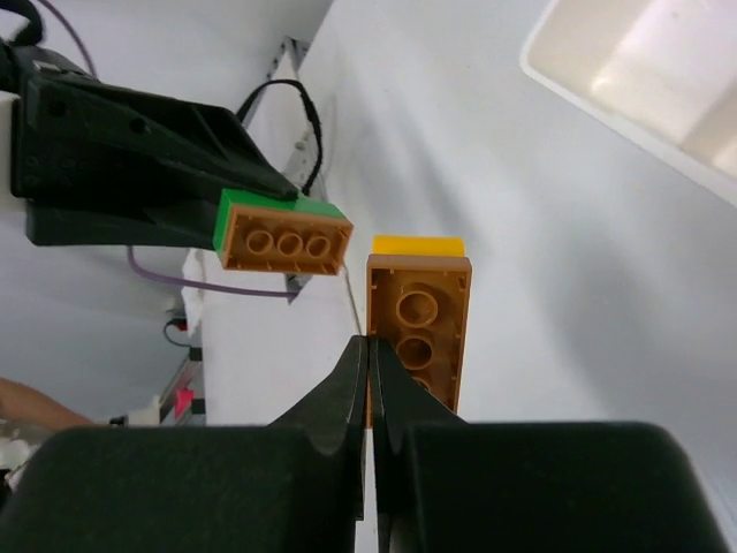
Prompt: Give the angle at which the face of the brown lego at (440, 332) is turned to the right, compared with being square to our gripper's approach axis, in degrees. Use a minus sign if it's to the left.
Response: -8

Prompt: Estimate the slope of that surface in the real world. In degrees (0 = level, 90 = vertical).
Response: 54 degrees.

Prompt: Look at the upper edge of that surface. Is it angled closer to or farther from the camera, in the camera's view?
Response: Closer to the camera.

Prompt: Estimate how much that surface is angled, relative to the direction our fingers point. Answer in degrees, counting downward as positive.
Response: -30

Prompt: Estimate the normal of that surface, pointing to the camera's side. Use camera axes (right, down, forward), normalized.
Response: x=-0.13, y=0.32, z=-0.94

